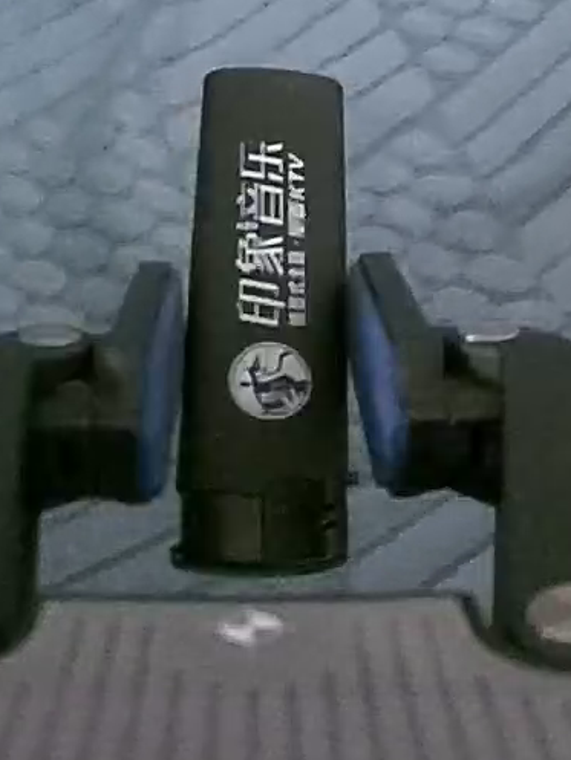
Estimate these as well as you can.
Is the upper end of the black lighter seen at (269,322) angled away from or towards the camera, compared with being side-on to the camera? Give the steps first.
Ends: upper (271,67); lower (265,575)
Axis, lower to upper (right, down, forward): (0.00, -0.89, 0.45)
Result: Away
